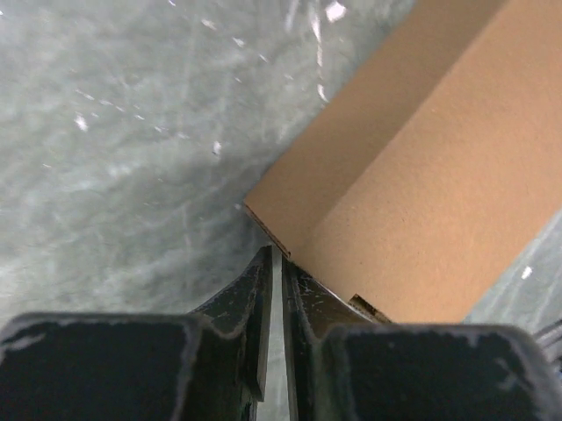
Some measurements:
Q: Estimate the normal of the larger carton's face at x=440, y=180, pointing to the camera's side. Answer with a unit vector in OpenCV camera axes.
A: (0.32, 0.16, -0.93)
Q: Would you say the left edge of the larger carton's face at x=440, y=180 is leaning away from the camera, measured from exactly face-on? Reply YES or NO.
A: NO
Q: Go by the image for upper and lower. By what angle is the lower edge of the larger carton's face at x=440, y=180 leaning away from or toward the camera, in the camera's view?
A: away from the camera by 8°
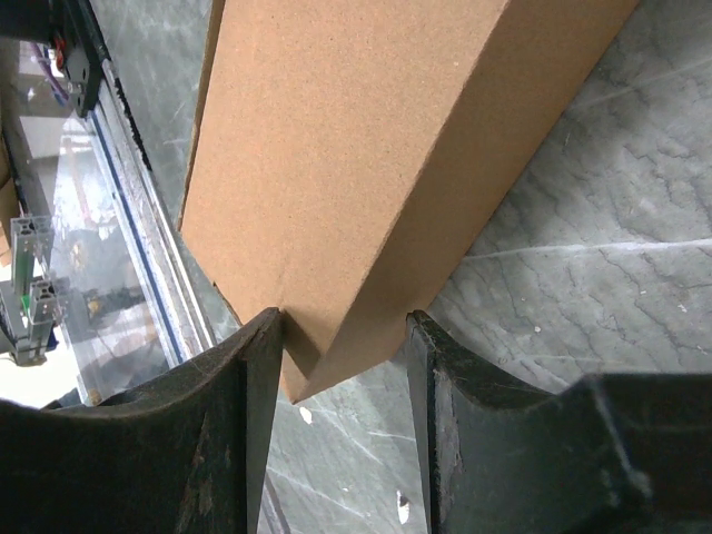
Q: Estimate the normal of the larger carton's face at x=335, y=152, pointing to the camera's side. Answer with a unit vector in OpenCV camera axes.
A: (-0.70, 0.20, -0.68)
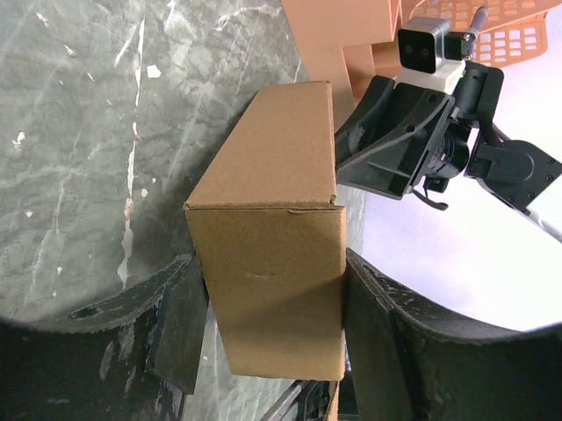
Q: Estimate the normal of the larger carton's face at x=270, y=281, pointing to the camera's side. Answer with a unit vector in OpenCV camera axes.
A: (-0.13, 0.46, -0.88)
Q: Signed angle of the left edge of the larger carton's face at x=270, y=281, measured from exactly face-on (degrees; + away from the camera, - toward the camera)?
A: 11
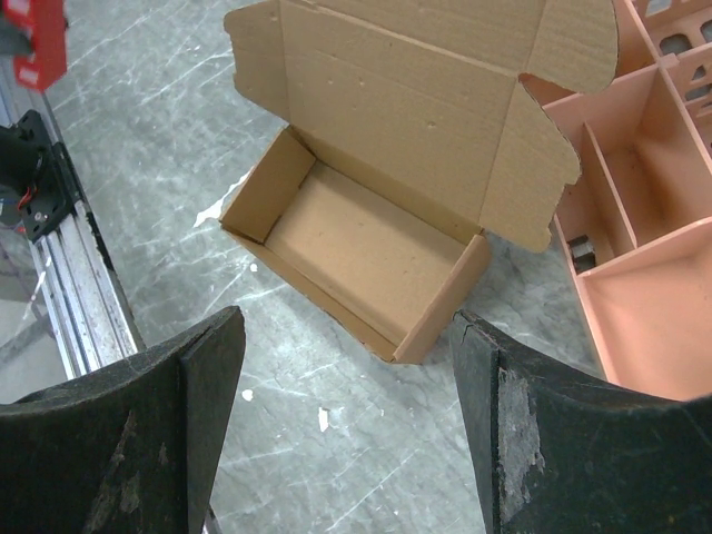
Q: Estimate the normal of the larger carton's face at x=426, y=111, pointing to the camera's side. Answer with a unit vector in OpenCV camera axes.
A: (-0.70, 0.52, -0.48)
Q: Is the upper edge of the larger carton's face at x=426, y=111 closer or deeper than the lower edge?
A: closer
